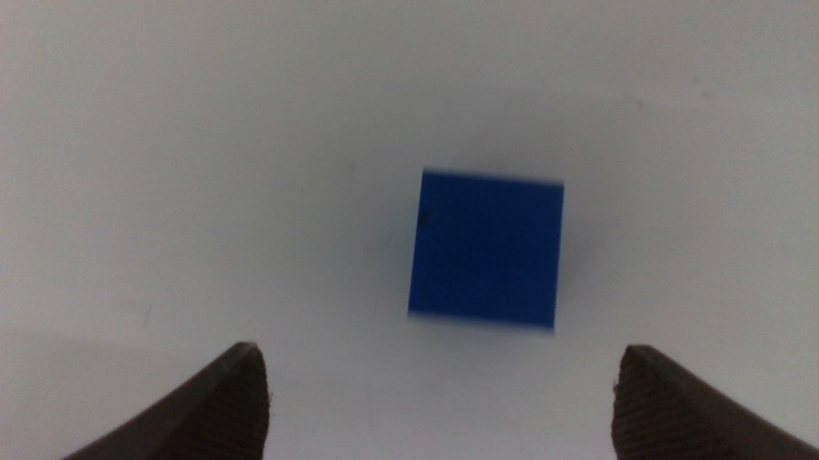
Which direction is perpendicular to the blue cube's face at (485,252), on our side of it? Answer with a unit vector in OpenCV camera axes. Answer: (-0.02, -0.17, -0.98)
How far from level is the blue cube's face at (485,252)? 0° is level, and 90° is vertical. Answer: 1 degree
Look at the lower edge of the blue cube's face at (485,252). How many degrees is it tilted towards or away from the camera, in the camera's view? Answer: towards the camera by 8 degrees
